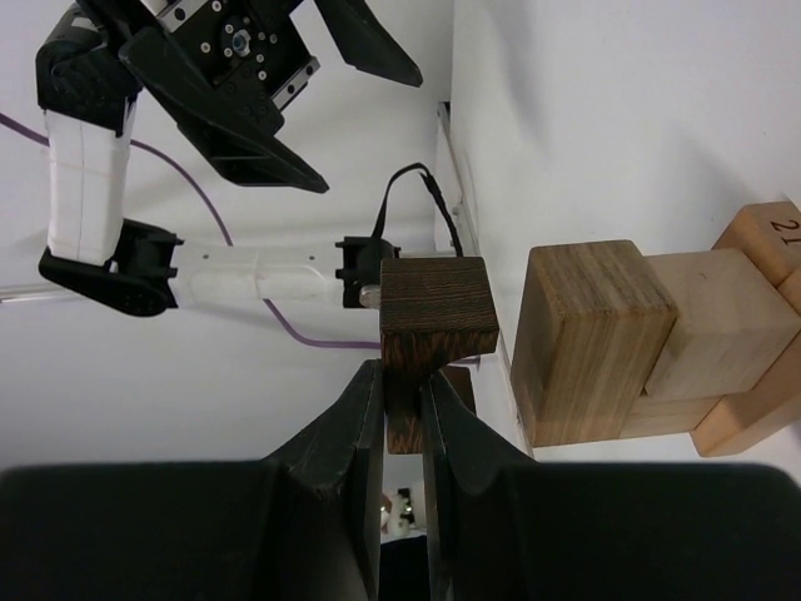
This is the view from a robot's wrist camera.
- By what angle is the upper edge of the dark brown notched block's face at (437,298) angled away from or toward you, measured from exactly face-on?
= 48° away from me
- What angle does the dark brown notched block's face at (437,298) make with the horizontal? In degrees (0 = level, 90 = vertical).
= 88°
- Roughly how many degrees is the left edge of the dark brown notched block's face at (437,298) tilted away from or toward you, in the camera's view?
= 1° away from me
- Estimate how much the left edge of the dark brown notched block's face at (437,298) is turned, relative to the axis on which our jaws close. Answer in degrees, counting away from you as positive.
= 3
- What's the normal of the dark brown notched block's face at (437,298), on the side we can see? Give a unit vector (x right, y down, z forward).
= [-0.07, -0.74, -0.67]
